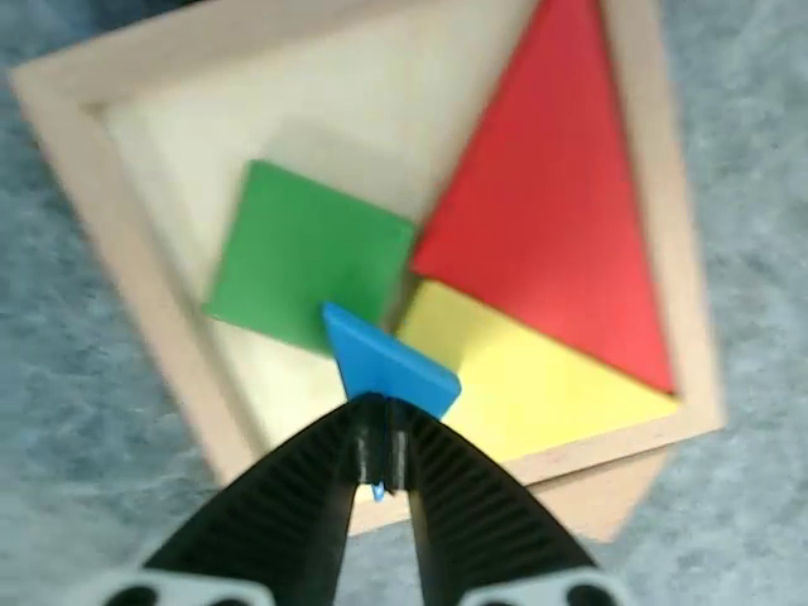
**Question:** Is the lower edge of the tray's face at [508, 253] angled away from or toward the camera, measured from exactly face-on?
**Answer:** away

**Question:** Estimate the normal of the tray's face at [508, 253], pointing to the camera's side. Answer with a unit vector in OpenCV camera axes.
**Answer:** (0.05, 0.30, -0.95)

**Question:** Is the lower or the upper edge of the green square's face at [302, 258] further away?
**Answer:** lower

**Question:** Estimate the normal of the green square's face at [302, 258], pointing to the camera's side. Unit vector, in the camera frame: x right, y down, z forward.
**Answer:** (0.06, 0.34, -0.94)

